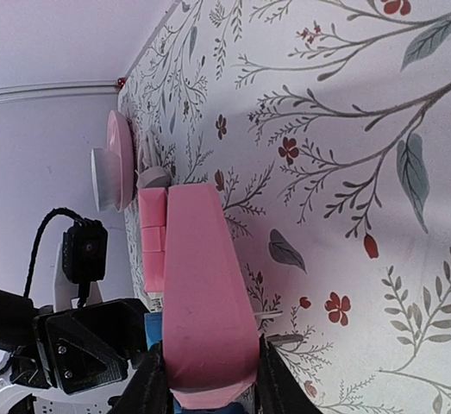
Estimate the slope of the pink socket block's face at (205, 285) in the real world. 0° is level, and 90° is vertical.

84°

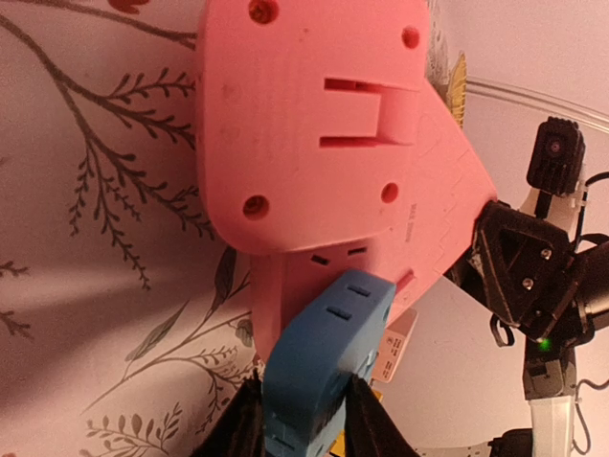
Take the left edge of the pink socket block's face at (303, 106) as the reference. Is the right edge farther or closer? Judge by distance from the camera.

Farther

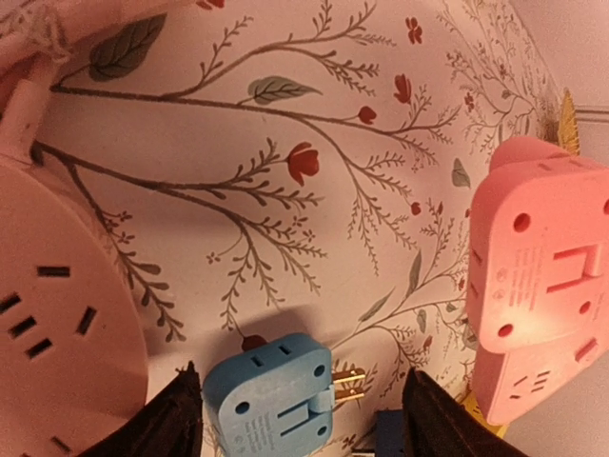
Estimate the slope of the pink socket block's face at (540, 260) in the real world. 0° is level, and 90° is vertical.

42°

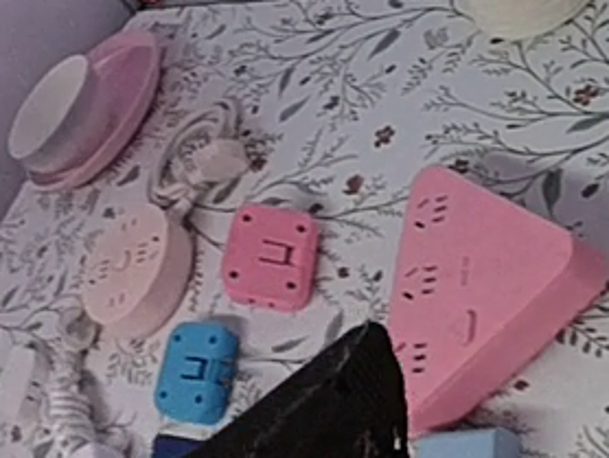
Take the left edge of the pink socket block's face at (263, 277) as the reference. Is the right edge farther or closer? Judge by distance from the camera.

Closer

